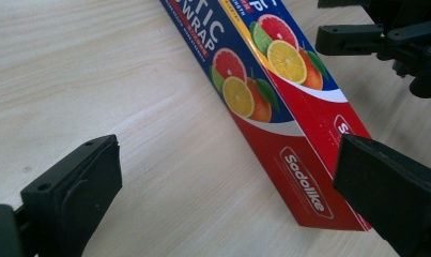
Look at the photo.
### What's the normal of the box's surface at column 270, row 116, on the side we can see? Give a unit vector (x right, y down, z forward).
[-0.71, 0.39, -0.59]

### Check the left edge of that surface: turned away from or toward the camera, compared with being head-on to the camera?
Away

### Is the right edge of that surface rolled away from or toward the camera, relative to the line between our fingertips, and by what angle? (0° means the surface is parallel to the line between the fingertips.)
47 degrees toward

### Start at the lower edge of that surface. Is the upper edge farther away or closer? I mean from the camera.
Closer

